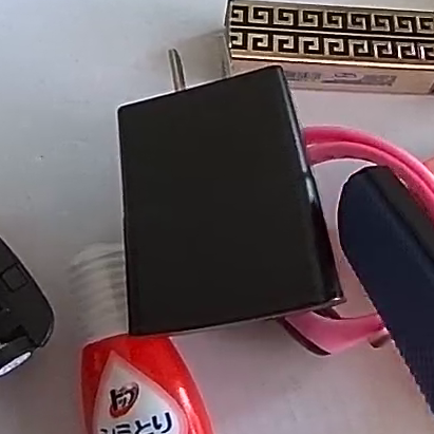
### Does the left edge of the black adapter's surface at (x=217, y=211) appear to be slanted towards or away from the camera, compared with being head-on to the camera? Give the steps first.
Normal (right, down, forward): (-0.17, -0.17, -0.97)
Result: away

